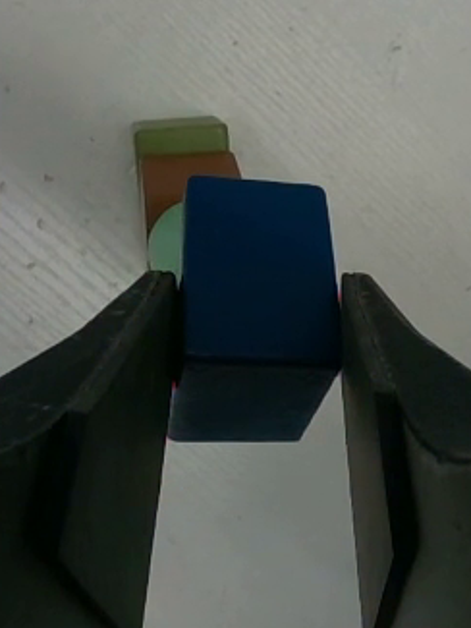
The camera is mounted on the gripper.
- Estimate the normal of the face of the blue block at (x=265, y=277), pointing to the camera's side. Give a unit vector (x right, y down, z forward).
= x=0.10, y=-0.45, z=-0.89
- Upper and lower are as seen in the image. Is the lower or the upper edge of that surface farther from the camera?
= the upper edge
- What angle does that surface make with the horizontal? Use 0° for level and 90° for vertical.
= 46 degrees
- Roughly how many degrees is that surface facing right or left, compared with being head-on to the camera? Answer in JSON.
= {"direction": "right", "degrees": 9}
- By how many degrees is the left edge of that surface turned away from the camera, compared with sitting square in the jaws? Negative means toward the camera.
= -9
